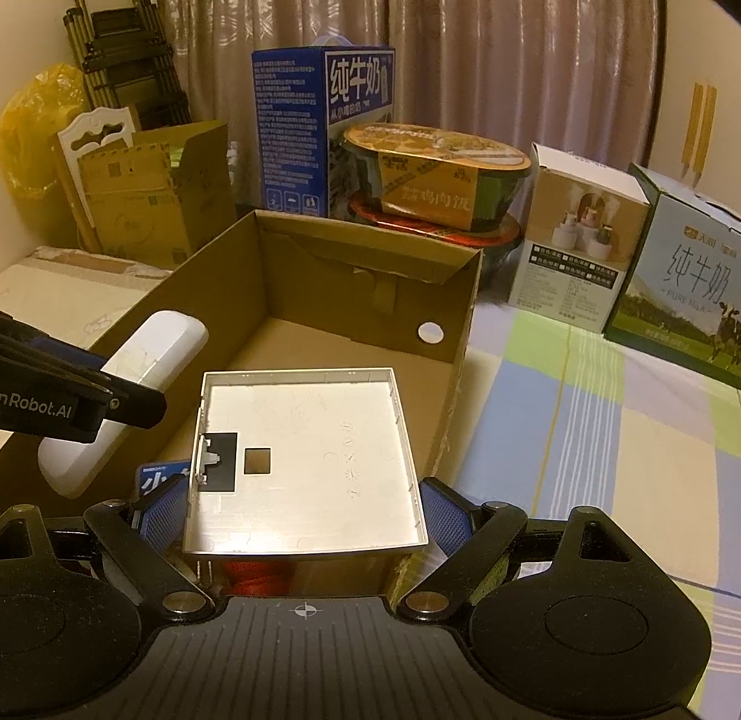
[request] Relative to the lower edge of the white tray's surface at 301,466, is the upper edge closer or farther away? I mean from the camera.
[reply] Farther away.
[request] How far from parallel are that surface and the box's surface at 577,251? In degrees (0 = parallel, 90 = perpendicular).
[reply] 89 degrees.
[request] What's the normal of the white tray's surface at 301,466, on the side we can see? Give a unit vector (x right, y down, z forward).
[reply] (0.12, -0.70, -0.71)
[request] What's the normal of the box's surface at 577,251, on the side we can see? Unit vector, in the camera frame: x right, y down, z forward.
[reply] (-0.32, 0.64, -0.70)
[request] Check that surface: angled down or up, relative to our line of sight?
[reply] Down.
